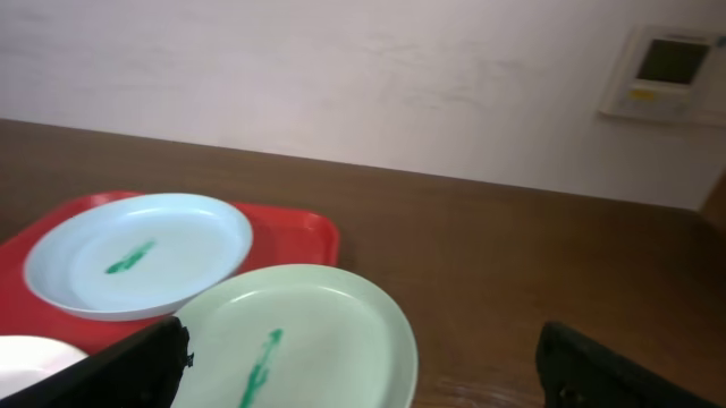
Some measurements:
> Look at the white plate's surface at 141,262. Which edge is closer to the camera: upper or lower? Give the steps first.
Normal (right, down, forward): [0.13, -0.85, -0.51]
Result: The lower edge
